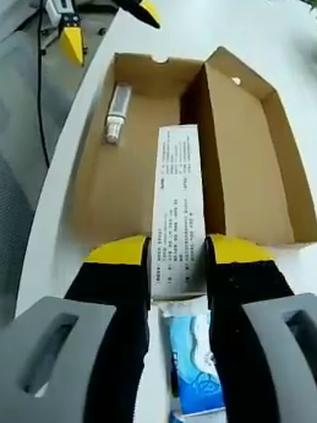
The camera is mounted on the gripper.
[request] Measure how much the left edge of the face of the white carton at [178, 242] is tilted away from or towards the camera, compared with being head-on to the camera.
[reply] 4° away from the camera
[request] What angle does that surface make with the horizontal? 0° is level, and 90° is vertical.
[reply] 15°
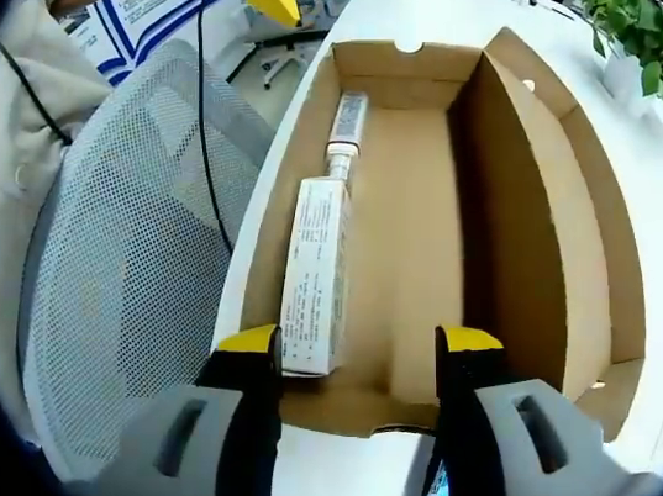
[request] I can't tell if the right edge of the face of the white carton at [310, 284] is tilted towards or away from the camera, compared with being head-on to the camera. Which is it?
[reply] Towards the camera
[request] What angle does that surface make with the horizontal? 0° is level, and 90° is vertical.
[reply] 4°
